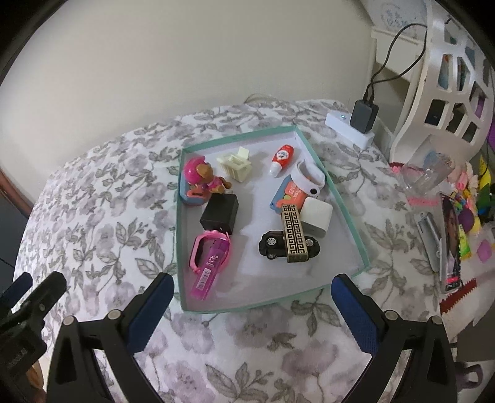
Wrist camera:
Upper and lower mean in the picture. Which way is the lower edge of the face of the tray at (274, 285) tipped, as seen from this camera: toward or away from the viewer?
toward
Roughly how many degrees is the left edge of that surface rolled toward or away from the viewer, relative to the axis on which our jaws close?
away by 6°
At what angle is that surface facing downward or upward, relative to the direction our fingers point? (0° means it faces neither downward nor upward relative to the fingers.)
up by 45°
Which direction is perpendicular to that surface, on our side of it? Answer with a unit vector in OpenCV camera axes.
(-0.12, -0.57, -0.81)
